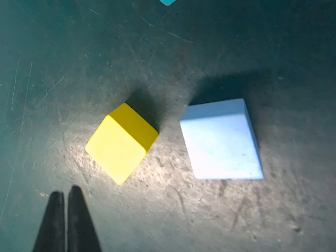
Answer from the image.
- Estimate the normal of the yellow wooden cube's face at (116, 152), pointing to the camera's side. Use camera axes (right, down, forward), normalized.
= [-0.19, 0.28, -0.94]
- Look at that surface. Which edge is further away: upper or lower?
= Lower
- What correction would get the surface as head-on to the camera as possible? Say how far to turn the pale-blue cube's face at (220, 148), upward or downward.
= Turn it up by 20°
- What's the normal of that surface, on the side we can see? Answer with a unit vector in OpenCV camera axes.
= [-0.21, 0.30, -0.93]
